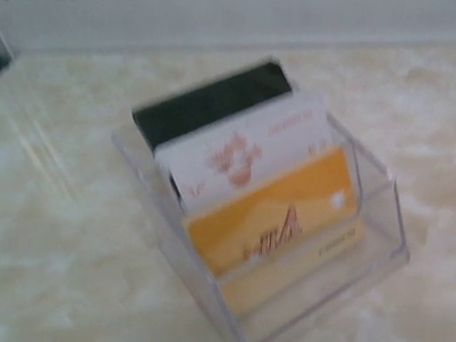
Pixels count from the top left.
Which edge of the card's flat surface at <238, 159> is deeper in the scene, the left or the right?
Right
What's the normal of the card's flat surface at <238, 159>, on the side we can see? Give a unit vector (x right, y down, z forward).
x=0.31, y=0.08, z=-0.95
